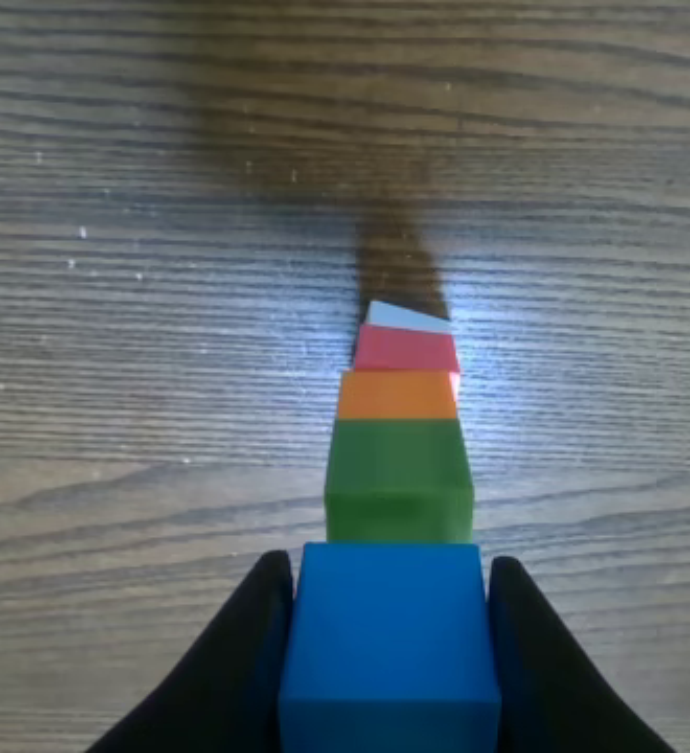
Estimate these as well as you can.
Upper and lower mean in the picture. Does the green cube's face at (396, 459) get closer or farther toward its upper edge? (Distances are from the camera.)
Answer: Farther
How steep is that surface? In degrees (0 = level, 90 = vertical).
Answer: 83°
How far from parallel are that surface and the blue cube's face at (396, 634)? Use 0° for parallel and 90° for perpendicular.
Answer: 4°
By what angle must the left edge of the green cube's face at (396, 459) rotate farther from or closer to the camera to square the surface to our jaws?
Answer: Turn it 2° closer to the camera
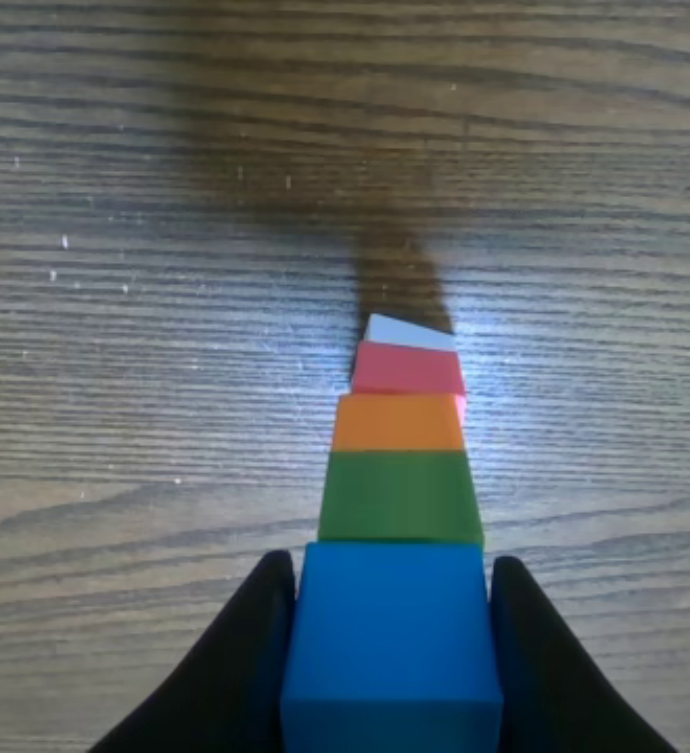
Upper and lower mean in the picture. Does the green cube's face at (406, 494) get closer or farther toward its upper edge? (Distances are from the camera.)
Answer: Farther
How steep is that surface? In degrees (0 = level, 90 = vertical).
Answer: 89°
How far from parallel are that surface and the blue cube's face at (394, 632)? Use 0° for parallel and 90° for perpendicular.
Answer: 10°
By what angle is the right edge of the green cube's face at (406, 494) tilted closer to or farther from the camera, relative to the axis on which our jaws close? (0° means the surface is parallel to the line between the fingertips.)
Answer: 1° closer
